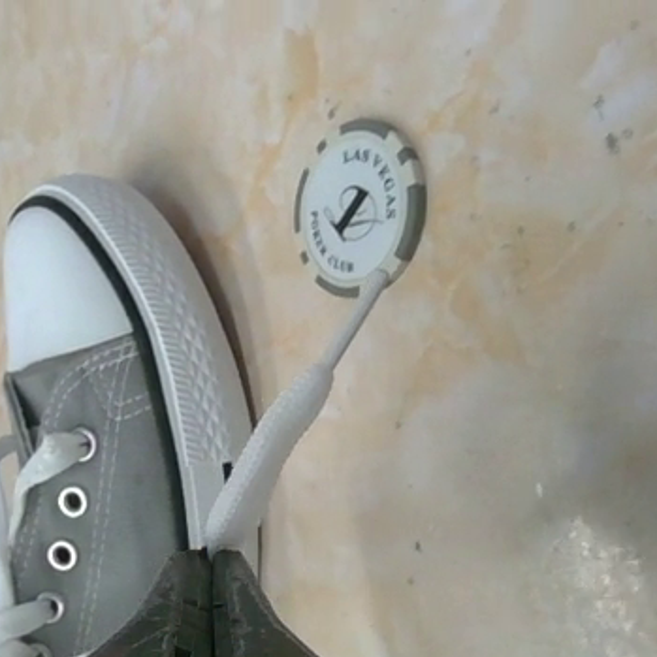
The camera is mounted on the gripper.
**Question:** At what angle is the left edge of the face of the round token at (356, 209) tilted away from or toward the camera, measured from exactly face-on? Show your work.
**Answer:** Normal (right, down, forward): [-0.73, 0.01, -0.68]
Result: Away by 45°

